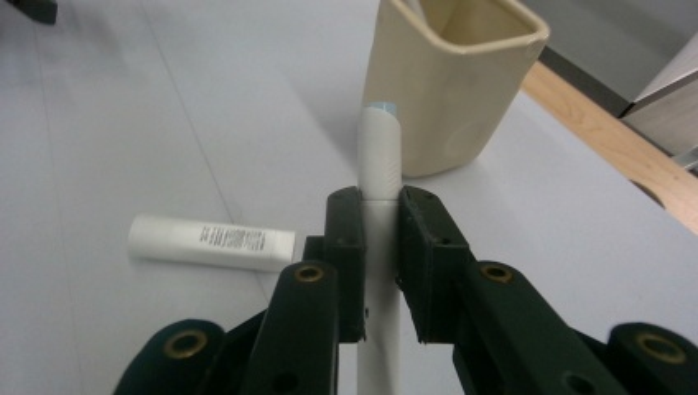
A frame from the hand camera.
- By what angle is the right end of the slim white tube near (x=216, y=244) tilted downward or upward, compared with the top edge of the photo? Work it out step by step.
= Ends: right (x=293, y=253); left (x=129, y=234)
Result: down by 7 degrees
